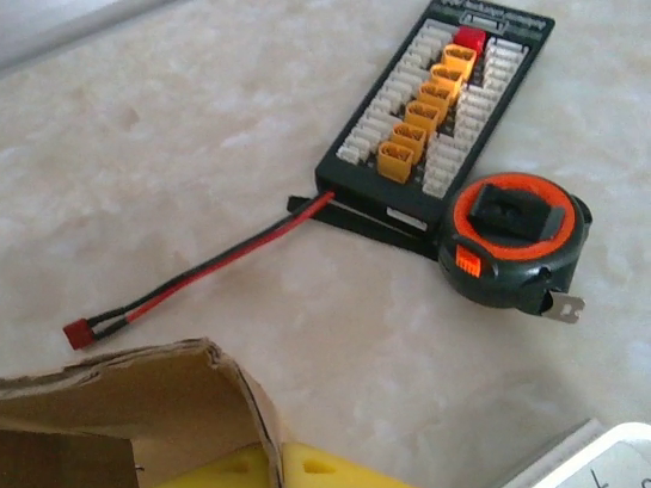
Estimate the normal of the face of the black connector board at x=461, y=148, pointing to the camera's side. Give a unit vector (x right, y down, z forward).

[-0.08, -0.46, -0.88]

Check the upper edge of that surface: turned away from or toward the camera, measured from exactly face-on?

away

